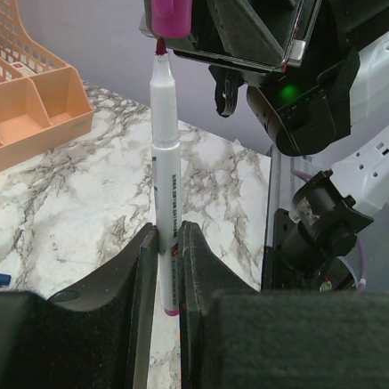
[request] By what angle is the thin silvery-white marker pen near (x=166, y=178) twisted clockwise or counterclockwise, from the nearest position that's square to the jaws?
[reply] 0°
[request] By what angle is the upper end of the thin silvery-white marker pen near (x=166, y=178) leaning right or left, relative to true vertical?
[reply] 19° left
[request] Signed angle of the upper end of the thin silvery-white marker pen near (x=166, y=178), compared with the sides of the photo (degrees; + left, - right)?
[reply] 2
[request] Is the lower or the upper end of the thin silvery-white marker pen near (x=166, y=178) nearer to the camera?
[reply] The upper end
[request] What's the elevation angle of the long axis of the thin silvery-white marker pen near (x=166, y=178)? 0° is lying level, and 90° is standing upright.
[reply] 70°
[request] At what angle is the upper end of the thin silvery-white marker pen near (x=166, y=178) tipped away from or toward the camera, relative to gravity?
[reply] 6° away from the camera
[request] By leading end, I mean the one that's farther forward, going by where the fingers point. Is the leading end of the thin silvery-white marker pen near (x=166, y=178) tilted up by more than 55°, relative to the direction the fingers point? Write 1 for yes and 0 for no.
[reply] 1
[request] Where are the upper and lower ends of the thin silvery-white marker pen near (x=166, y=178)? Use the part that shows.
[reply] (x=161, y=38) and (x=171, y=315)
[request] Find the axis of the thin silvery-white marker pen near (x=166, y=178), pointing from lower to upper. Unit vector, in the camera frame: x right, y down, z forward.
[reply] x=0.01, y=-0.83, z=-0.56
